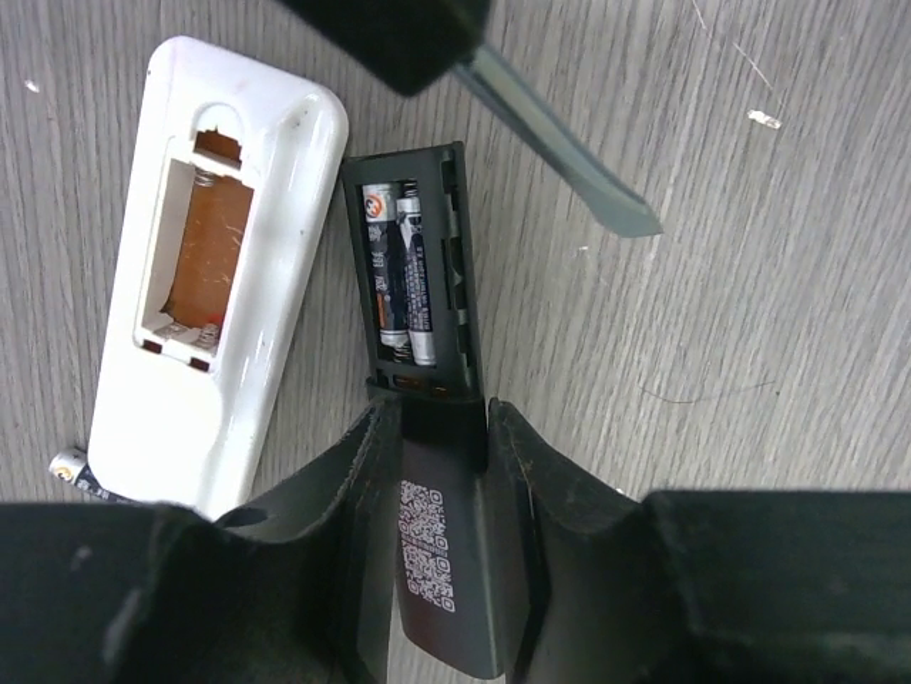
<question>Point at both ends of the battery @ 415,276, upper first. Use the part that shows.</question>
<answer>407,183 and 423,366</answer>
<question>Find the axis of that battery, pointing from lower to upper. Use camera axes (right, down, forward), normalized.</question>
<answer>[-0.06, -0.94, -0.33]</answer>
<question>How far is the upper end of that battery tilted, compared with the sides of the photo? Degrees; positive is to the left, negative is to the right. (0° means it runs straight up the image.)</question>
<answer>5</answer>
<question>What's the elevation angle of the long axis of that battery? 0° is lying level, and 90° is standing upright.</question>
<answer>3°</answer>
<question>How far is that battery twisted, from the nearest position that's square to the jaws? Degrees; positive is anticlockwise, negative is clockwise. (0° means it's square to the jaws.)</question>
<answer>5</answer>
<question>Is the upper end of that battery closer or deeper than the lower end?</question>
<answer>closer</answer>
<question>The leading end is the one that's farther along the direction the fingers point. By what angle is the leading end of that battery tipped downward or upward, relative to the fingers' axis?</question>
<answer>up by 59°</answer>
